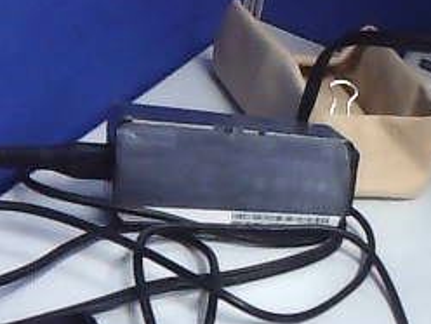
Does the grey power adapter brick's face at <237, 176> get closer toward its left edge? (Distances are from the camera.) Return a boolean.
true
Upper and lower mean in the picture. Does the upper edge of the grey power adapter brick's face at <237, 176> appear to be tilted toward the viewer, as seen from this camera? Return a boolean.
true
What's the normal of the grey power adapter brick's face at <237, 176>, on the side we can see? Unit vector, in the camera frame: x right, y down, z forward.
x=0.15, y=0.32, z=-0.94
